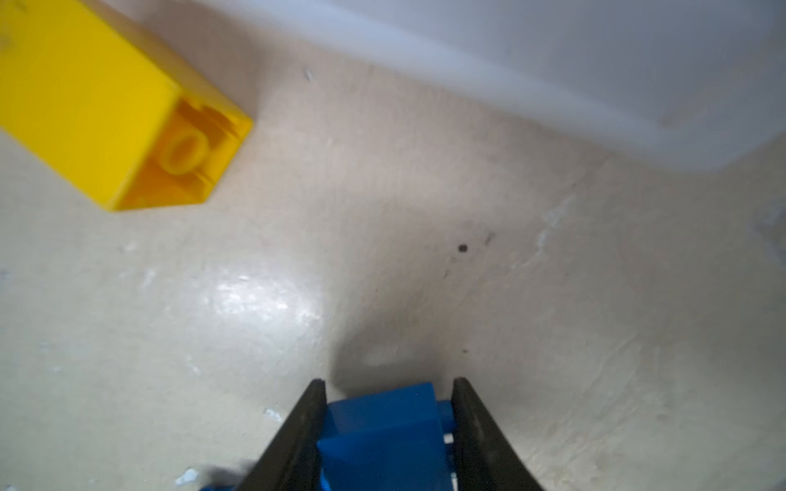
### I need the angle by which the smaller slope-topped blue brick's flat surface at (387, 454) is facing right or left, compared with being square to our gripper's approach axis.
right by 2°

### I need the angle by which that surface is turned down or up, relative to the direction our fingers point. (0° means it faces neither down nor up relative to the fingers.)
up by 21°

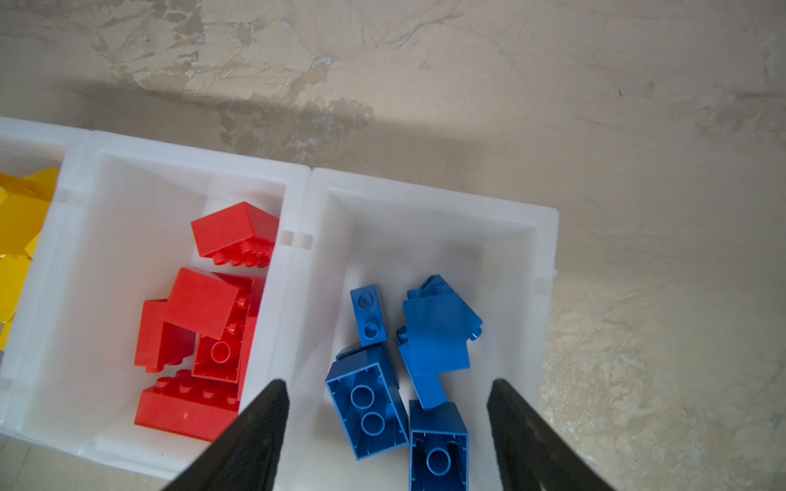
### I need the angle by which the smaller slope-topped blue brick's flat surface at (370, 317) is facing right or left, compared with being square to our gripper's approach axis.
left by 4°

